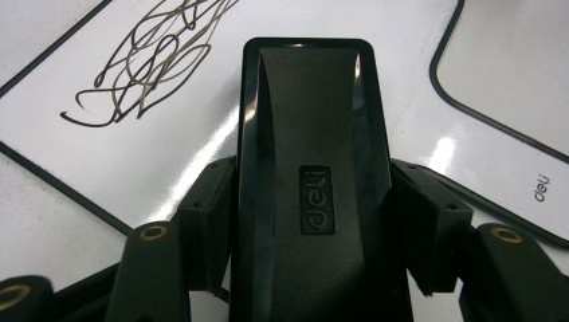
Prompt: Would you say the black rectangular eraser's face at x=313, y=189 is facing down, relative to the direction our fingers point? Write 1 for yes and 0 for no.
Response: 0

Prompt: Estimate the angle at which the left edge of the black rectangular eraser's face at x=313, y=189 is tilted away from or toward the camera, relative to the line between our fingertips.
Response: toward by 3 degrees

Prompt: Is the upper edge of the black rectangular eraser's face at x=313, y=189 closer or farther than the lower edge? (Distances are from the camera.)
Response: farther

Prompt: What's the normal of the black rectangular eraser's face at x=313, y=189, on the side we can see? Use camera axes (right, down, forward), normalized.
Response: (0.05, -0.36, -0.93)

